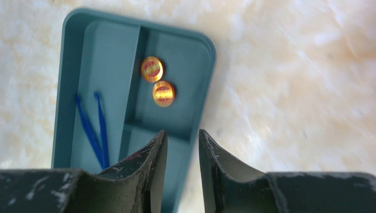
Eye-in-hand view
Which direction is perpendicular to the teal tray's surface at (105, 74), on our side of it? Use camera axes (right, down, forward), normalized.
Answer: (-0.12, 0.17, -0.98)
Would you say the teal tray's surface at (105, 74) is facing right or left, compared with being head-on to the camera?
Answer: Left
